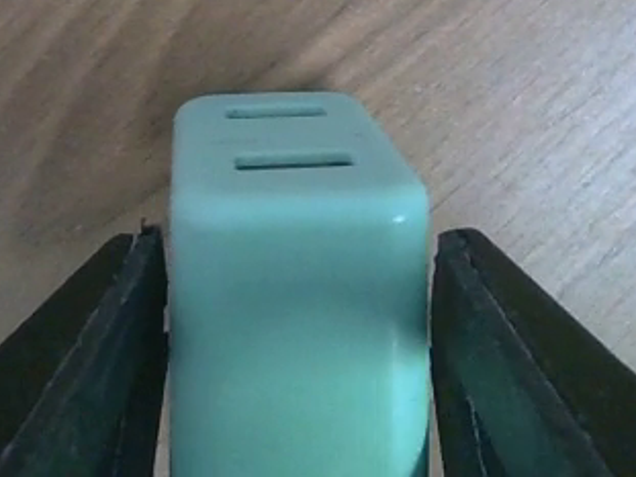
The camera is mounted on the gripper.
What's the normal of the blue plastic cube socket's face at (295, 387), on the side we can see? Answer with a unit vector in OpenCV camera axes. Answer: x=0.12, y=0.40, z=-0.91
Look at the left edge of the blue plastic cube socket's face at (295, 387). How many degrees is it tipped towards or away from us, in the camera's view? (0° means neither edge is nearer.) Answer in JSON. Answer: {"direction": "towards", "degrees": 7}
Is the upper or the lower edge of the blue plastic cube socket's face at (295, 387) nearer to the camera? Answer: Upper
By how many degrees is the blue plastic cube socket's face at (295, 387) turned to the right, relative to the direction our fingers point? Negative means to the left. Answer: 6
